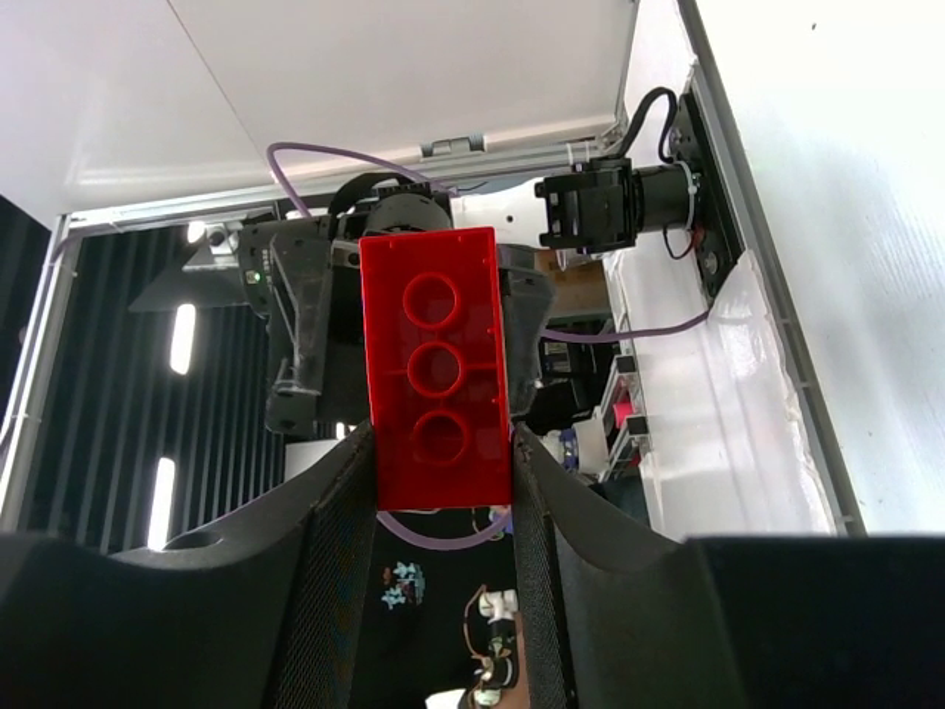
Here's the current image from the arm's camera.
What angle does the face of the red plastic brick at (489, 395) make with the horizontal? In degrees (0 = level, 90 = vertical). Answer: 90 degrees
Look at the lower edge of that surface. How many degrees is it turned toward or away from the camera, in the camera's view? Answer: away by 4 degrees
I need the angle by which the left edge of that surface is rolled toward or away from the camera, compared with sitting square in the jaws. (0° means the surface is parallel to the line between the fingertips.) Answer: away by 4 degrees
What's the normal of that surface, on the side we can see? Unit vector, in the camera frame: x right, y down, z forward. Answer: x=-0.06, y=0.00, z=-1.00
